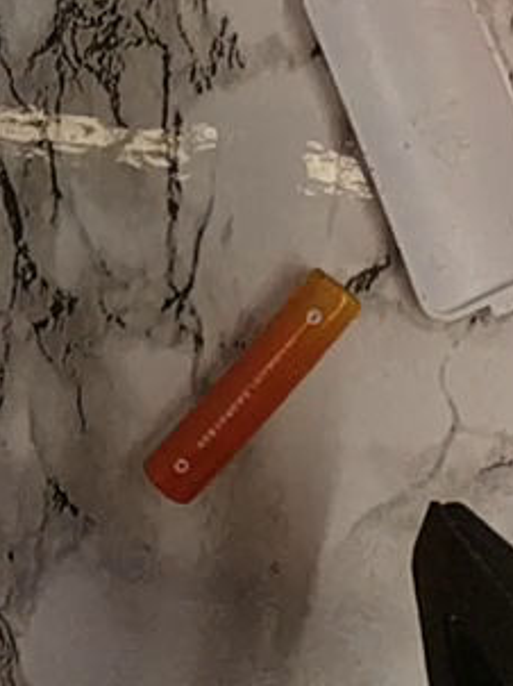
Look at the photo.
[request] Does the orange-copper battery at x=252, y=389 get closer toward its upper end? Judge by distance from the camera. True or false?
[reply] true
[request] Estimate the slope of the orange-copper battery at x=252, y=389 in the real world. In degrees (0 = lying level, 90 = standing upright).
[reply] 2 degrees
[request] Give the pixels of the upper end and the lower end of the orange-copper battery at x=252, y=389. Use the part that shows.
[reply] x=342, y=286 and x=158, y=488
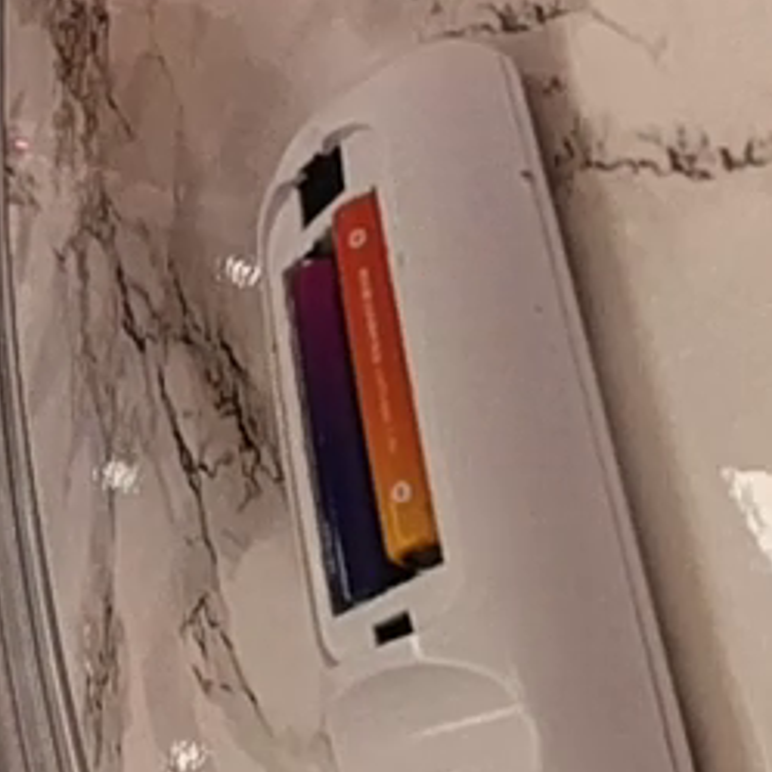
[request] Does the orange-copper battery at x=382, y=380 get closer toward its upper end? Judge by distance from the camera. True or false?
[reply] false
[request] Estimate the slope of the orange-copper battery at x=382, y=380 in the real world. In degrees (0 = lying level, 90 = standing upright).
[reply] 1 degree
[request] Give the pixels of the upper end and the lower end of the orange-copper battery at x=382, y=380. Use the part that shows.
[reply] x=352, y=196 and x=415, y=564
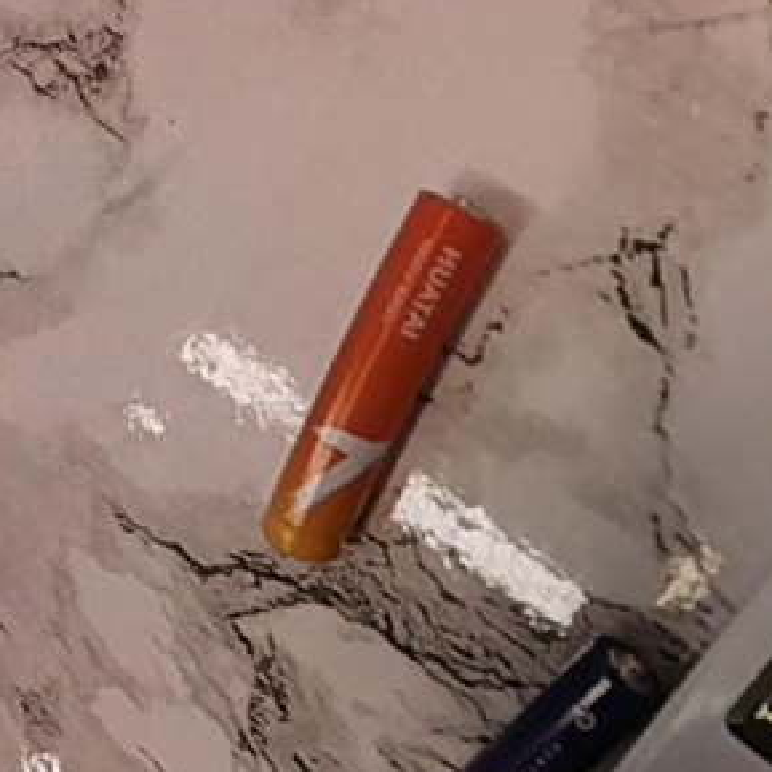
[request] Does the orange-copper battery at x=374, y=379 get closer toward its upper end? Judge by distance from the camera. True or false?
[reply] true
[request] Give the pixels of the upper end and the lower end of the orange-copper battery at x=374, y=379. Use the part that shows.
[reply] x=469, y=208 and x=289, y=555
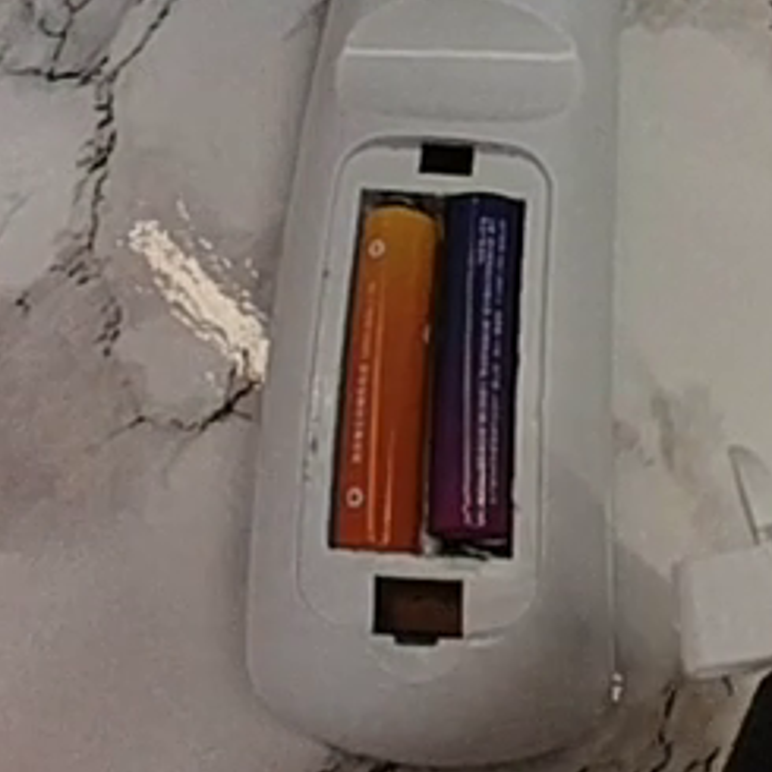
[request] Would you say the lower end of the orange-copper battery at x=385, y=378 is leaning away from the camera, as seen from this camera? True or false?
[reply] false
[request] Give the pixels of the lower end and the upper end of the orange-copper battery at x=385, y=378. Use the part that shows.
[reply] x=367, y=552 and x=409, y=206
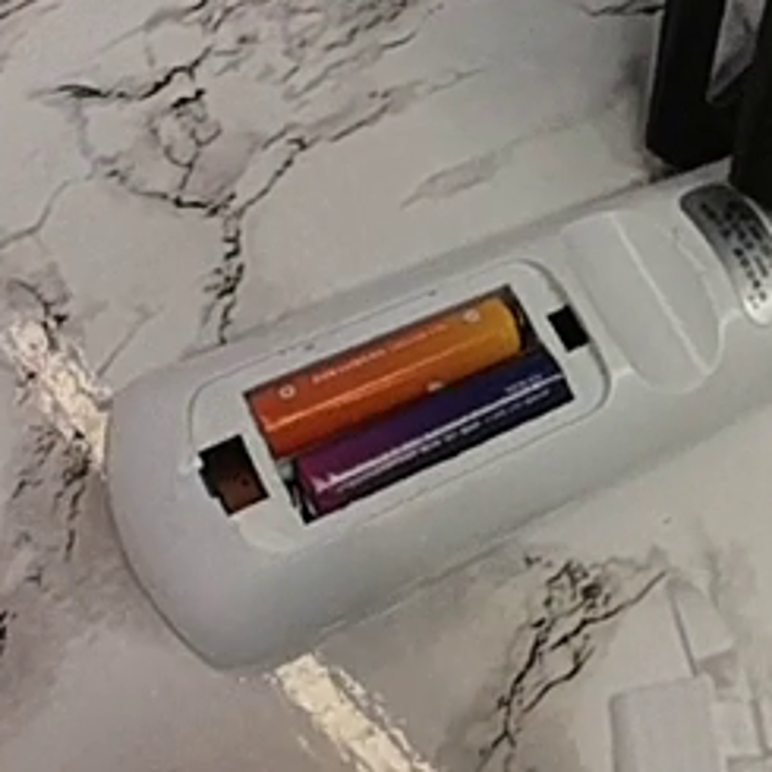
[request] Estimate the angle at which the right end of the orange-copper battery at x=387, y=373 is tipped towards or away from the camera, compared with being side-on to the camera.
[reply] 10 degrees away
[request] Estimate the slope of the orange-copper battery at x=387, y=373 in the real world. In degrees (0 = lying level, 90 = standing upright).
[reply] 3 degrees
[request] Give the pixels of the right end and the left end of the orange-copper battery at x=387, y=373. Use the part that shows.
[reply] x=516, y=317 and x=259, y=430
